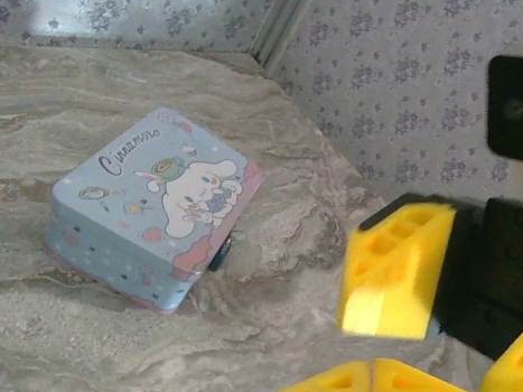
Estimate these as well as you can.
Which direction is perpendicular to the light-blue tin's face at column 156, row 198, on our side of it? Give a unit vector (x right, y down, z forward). x=0.43, y=-0.63, z=-0.64
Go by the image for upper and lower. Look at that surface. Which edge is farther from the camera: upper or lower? The upper edge.
